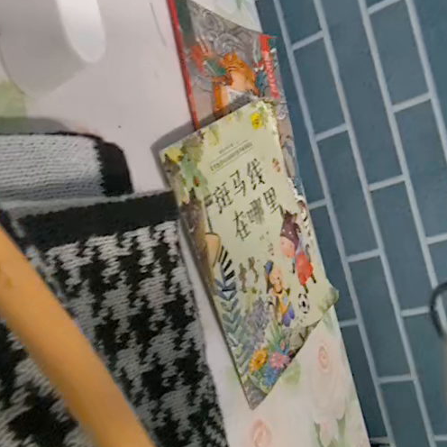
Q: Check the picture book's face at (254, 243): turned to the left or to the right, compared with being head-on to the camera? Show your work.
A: Normal (right, down, forward): (0.83, -0.19, -0.53)
Result: To the right
